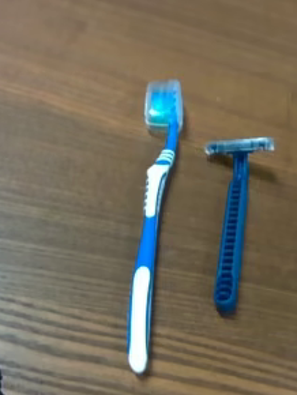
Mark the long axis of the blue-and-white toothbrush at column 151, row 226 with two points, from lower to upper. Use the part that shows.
column 131, row 373 and column 171, row 80
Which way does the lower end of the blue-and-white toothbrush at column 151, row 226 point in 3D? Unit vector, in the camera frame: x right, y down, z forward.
x=-0.12, y=0.79, z=-0.60
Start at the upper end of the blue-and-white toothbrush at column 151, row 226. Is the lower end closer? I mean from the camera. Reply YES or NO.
YES
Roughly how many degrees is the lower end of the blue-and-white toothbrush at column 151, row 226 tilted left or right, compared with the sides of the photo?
Left by 8°.
